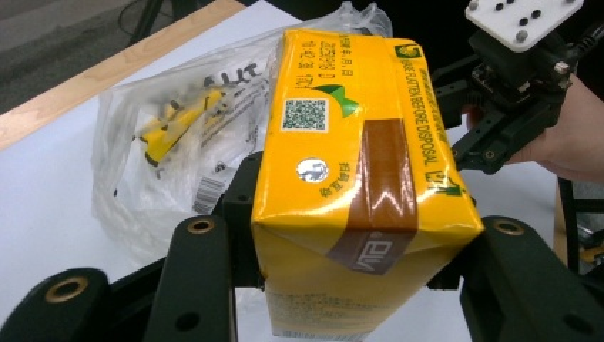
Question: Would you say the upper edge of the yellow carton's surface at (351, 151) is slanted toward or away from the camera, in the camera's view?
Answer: Away

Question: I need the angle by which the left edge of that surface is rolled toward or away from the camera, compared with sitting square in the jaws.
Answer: Toward by 3 degrees

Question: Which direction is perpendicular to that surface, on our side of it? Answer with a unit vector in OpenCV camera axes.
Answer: (0.05, -0.57, -0.82)

